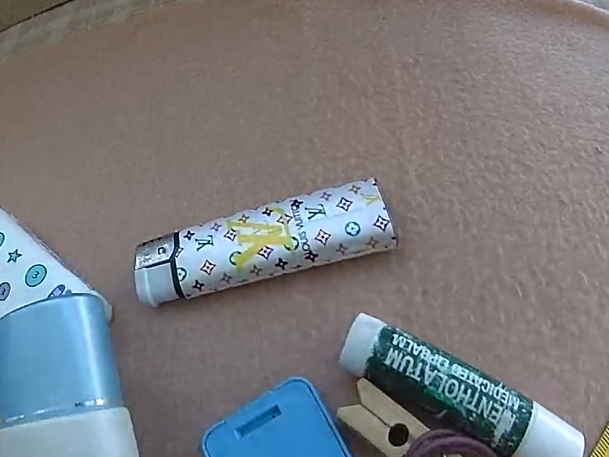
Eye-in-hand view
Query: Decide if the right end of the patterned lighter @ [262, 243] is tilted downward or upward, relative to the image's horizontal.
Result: upward
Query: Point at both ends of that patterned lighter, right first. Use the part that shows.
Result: [390, 207] and [134, 284]
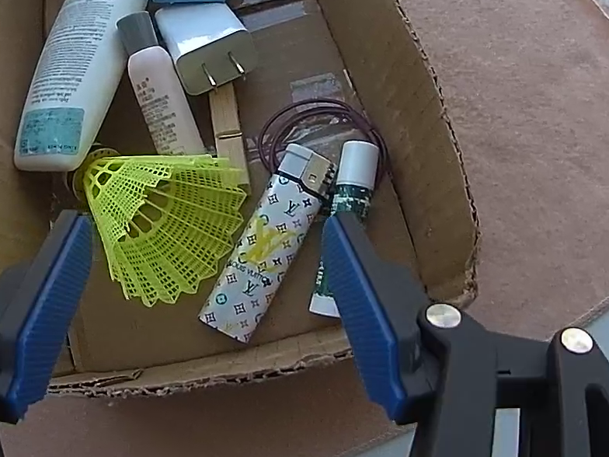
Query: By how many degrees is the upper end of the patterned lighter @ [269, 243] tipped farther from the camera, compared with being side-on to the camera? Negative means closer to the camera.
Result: 4
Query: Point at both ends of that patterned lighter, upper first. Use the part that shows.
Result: [314, 151] and [221, 332]
